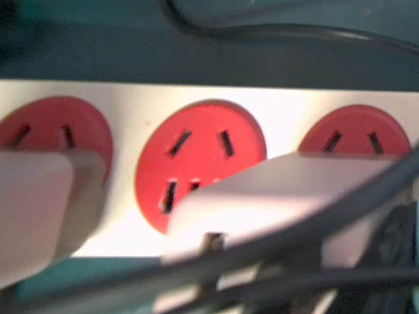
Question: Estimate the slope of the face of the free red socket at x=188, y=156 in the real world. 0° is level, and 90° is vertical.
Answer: 7°.

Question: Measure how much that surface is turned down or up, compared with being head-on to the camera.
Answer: 3° up.

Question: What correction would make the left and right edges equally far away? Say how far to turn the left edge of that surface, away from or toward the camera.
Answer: Turn it 31° toward the camera.

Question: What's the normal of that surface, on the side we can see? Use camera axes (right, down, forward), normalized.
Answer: [-0.48, -0.04, -0.88]

